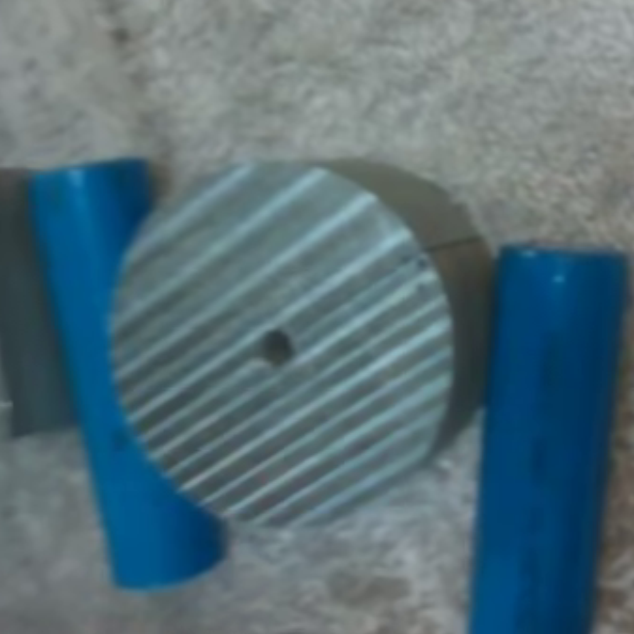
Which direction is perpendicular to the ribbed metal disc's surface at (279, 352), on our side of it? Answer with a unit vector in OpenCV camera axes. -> (-0.37, 0.12, -0.92)
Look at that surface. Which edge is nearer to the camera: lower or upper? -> upper
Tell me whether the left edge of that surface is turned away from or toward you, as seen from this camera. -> away
